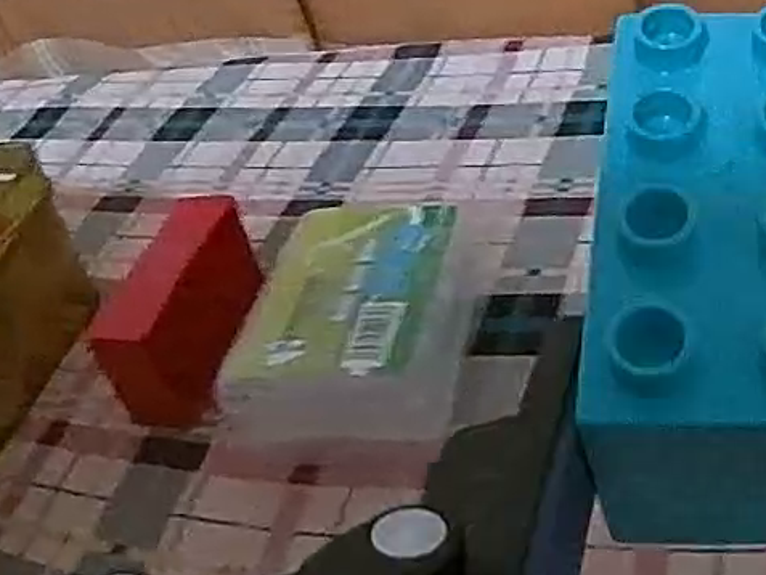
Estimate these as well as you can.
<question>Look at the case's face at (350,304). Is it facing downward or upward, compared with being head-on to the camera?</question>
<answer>upward</answer>
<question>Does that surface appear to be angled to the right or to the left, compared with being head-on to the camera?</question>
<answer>to the left</answer>
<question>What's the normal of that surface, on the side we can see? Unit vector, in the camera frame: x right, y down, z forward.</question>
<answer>[-0.24, -0.79, -0.56]</answer>
